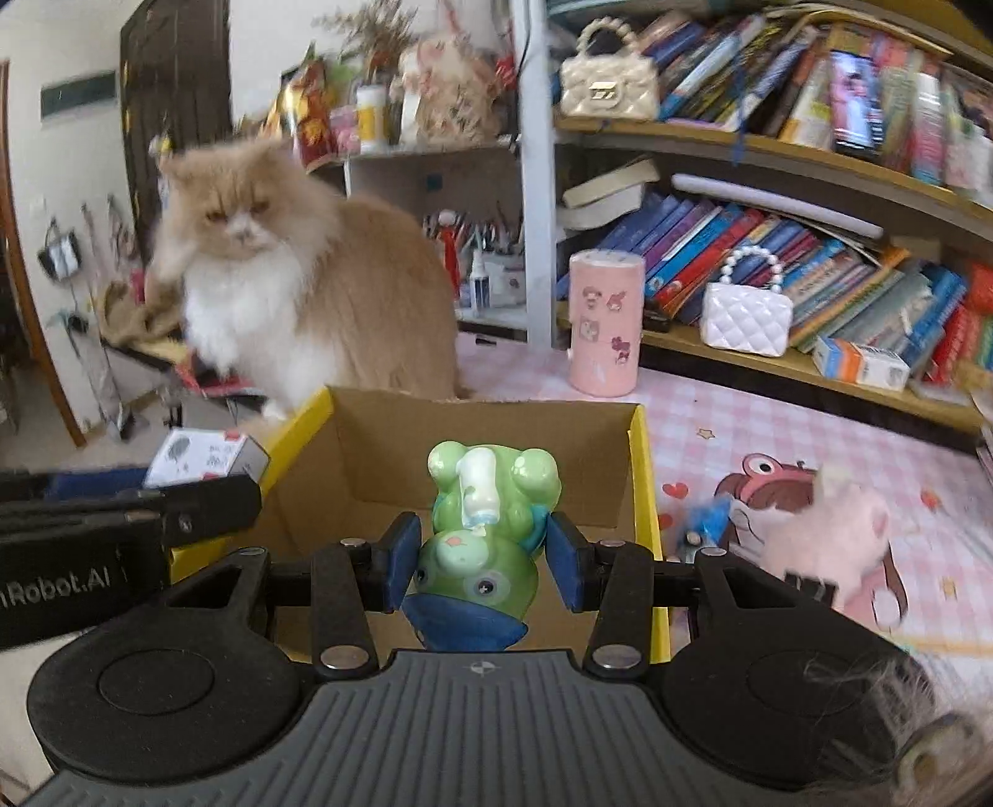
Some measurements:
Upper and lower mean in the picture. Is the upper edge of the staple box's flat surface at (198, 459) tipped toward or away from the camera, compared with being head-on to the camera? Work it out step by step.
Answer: Normal (right, down, forward): (-0.22, -0.66, -0.72)
Result: Away
